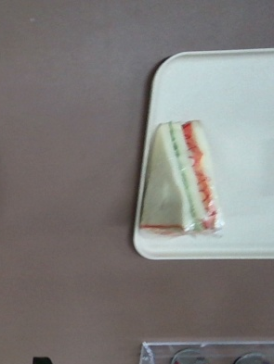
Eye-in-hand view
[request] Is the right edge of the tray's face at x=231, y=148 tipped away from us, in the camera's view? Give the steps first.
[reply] Normal (right, down, forward): x=0.33, y=0.23, z=-0.91
Result: Yep.
